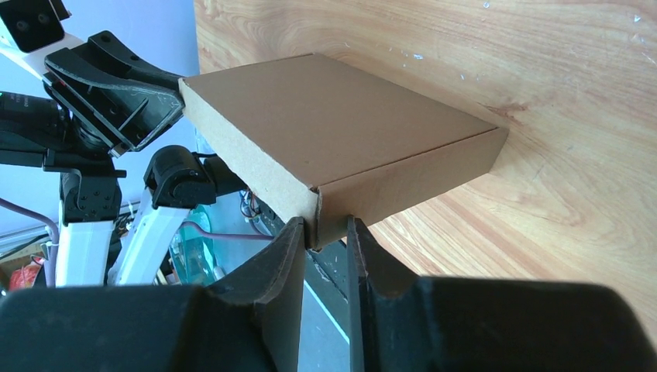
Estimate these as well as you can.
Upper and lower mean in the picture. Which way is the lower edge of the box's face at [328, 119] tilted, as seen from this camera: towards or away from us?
Towards
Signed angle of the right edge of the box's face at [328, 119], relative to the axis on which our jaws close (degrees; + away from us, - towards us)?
3
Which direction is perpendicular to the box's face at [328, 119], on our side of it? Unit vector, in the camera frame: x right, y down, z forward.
x=0.04, y=-0.82, z=-0.57
